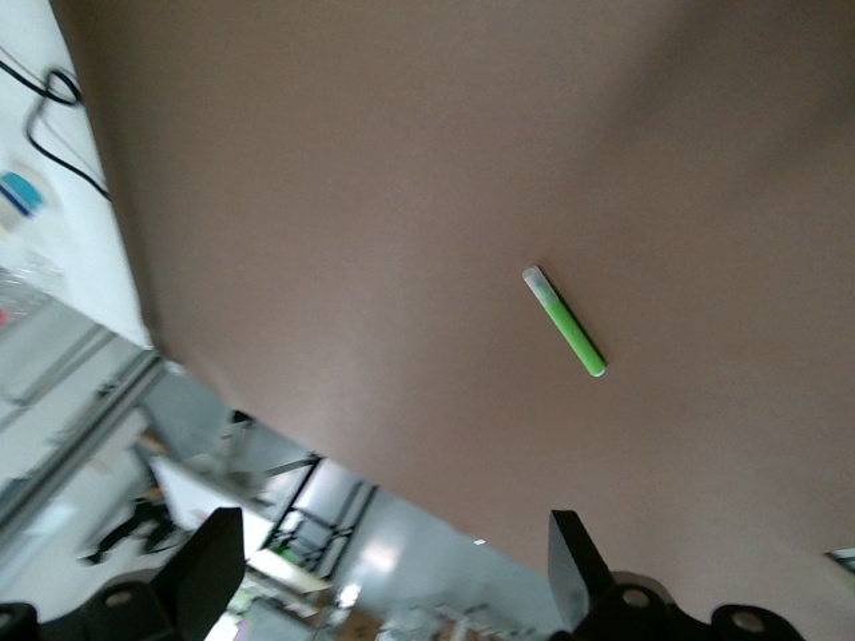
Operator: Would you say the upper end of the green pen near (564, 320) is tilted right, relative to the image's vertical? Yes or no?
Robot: No.
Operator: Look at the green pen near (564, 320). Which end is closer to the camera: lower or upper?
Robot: The upper end.
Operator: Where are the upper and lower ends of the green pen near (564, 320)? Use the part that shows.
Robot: (527, 268) and (601, 375)
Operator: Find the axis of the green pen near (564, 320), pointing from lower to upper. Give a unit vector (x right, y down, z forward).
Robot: x=-0.60, y=-0.69, z=-0.41
